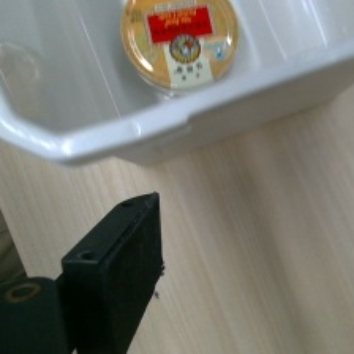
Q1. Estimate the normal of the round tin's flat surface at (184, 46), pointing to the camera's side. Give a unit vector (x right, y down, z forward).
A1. (-0.11, -0.06, -0.99)

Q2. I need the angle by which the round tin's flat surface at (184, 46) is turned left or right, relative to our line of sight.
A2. 5° left

